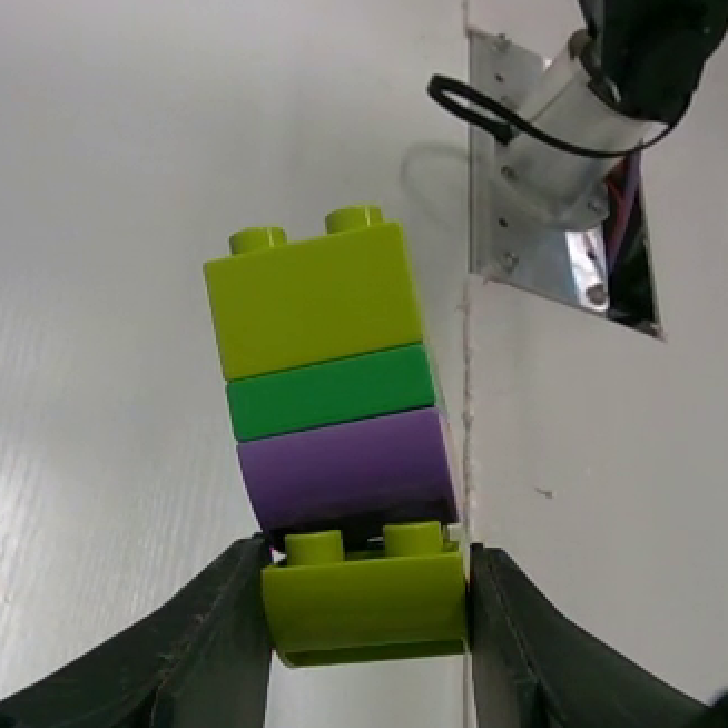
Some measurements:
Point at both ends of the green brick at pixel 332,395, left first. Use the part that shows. 231,414 and 432,376
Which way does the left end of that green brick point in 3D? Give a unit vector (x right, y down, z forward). (-0.98, 0.19, 0.11)
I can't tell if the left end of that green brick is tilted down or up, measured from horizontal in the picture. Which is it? down
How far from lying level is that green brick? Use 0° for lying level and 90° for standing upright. 34°
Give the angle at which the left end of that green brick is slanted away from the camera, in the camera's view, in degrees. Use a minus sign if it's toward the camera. 9
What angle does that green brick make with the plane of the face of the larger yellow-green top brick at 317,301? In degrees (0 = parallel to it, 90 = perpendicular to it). 0°
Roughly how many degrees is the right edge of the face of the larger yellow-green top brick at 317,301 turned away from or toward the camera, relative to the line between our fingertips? toward by 5°
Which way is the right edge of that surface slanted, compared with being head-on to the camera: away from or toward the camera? toward
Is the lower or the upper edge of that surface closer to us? lower
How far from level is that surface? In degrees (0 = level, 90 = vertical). 41°
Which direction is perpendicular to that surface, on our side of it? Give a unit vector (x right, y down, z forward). (-0.13, -0.08, -0.99)
